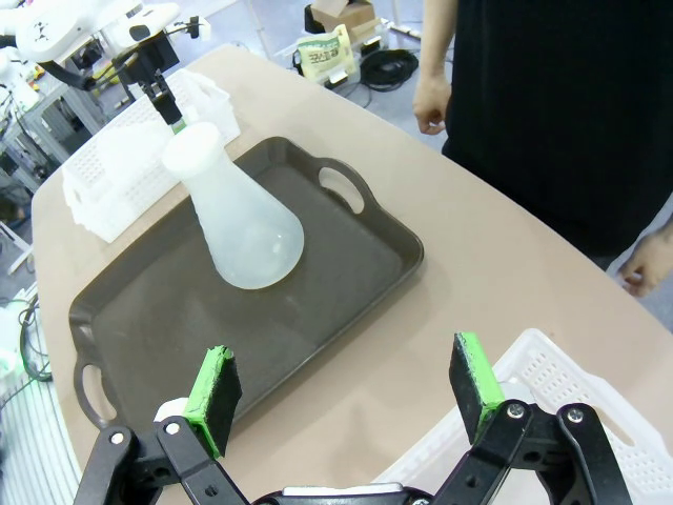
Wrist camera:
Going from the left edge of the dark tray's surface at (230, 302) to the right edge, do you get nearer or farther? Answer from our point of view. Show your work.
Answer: Normal (right, down, forward): x=-0.22, y=-0.51, z=-0.83
Result: Nearer
